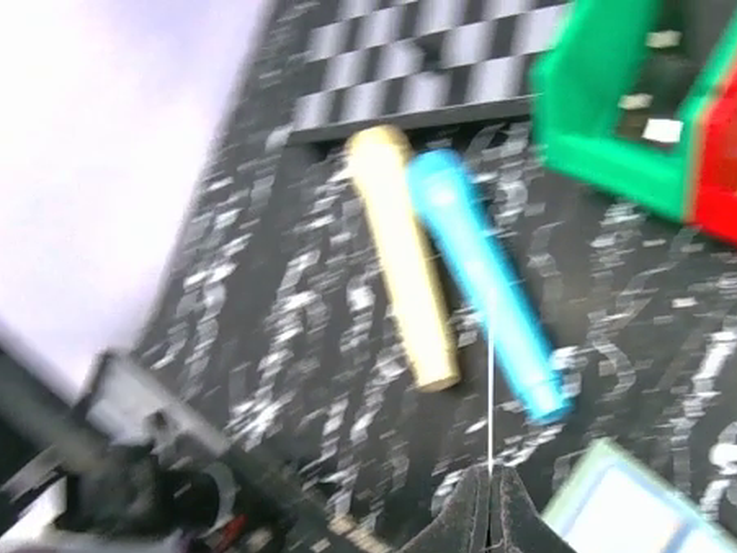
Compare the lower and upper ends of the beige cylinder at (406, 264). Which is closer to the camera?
lower
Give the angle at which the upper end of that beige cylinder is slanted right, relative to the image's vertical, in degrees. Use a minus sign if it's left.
-16
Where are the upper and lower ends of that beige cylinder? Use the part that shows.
(367, 128) and (442, 389)
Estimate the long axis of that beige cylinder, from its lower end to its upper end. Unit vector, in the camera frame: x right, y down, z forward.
(-0.22, -0.86, 0.46)
